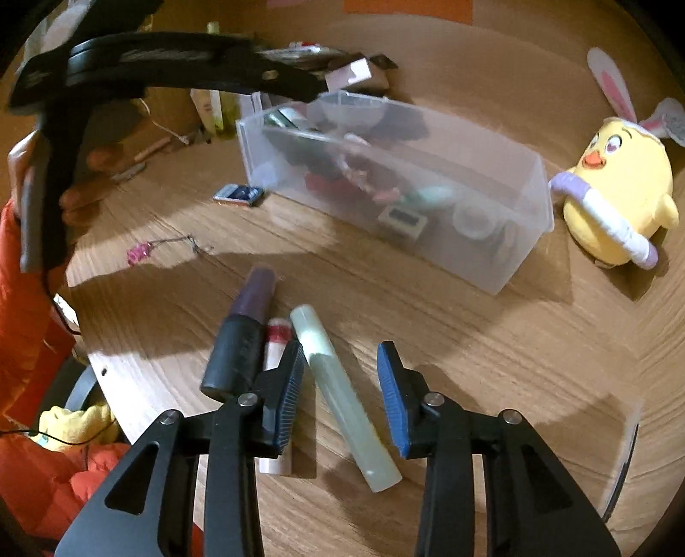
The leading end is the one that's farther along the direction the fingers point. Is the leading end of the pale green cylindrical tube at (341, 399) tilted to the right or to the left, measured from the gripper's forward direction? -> left
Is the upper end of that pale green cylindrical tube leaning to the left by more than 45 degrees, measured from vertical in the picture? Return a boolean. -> false
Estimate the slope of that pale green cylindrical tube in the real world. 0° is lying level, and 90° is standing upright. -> 0 degrees
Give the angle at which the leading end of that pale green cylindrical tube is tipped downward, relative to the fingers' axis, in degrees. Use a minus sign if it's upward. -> -36
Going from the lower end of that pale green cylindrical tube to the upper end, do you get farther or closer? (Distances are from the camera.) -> farther
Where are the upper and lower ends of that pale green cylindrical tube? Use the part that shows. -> (299, 306) and (387, 488)
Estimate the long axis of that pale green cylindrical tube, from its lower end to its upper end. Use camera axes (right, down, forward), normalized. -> (-0.42, -0.70, 0.58)
